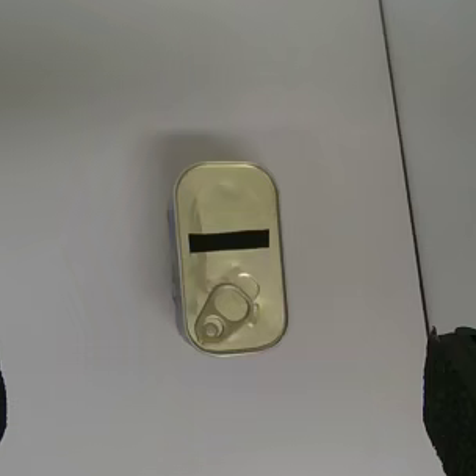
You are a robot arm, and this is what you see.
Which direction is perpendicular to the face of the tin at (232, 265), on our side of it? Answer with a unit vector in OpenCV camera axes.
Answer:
x=0.21, y=-0.15, z=-0.97
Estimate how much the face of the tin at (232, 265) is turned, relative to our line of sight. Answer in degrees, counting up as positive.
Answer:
6
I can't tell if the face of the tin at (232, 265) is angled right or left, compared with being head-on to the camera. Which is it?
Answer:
Right.
